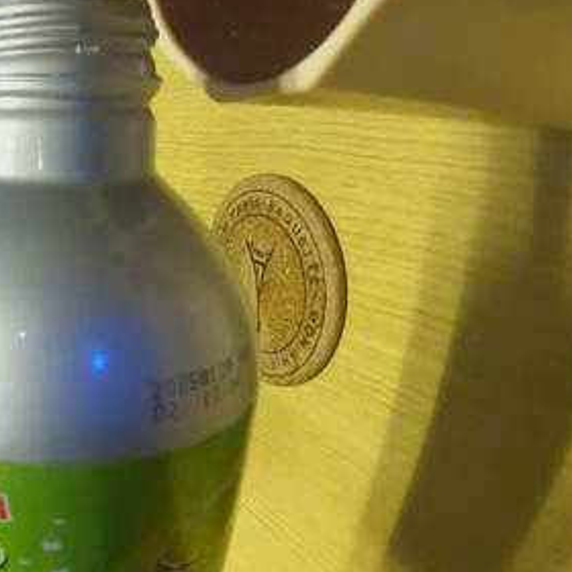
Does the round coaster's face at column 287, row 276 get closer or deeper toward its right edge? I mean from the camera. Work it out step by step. Normal (right, down, forward): x=-0.79, y=0.11, z=-0.61
Result: closer
